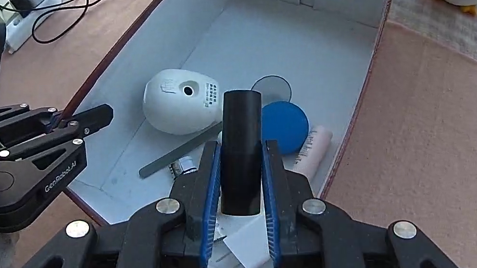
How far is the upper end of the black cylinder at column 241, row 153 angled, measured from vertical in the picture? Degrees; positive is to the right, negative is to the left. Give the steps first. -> Ends: upper column 241, row 90; lower column 240, row 215
Result: 1
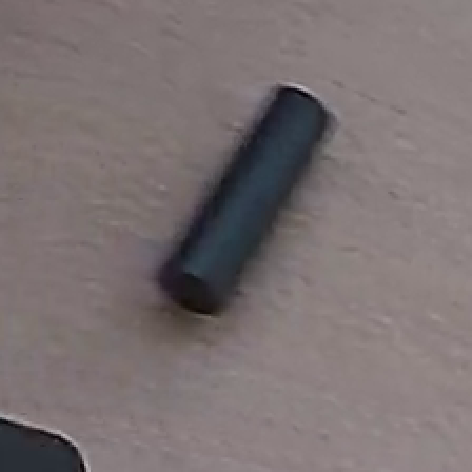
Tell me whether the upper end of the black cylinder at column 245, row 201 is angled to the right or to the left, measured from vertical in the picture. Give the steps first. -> Ends: upper column 308, row 93; lower column 180, row 307
Result: Right
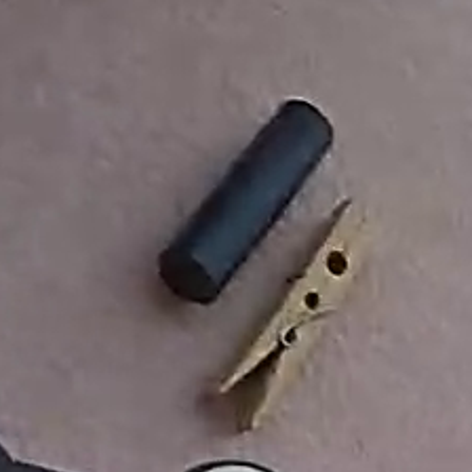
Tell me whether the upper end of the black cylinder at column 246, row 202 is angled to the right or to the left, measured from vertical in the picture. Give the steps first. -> Ends: upper column 316, row 109; lower column 173, row 292
Result: Right
